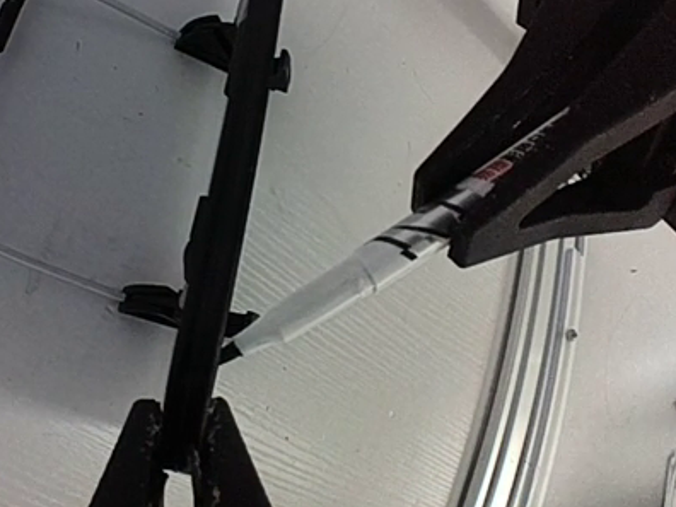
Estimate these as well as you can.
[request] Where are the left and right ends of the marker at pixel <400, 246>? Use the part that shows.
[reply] <223, 364> and <567, 112>
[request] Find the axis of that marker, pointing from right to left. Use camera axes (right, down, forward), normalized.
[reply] x=-0.82, y=0.56, z=-0.13
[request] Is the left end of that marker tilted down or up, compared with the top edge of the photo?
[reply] Down
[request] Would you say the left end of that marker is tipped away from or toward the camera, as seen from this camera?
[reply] Toward
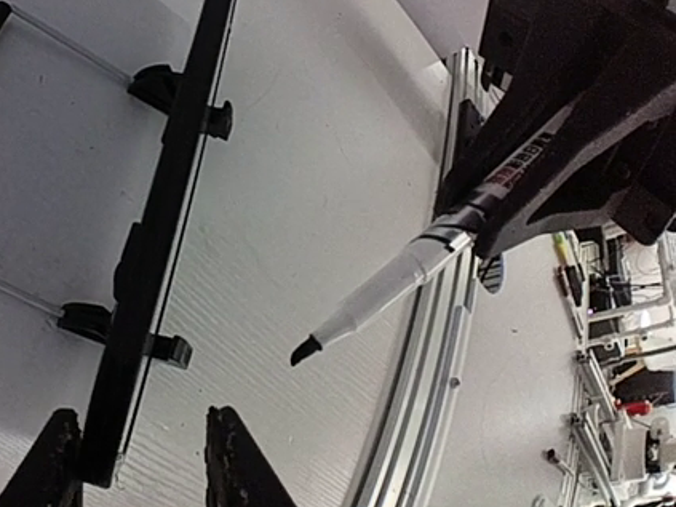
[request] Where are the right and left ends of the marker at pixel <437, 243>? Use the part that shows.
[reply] <570, 109> and <290, 362>
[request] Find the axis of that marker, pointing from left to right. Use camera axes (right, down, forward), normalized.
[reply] x=0.75, y=-0.57, z=0.34
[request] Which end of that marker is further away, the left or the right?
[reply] Right
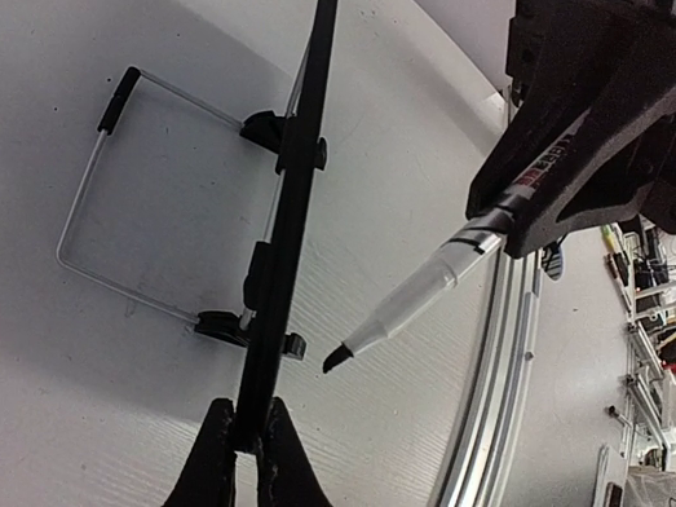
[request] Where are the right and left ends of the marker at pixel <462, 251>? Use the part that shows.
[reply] <586, 113> and <324, 372>
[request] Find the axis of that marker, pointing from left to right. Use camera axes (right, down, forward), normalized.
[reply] x=0.76, y=-0.62, z=0.18
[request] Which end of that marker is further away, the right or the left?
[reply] Right
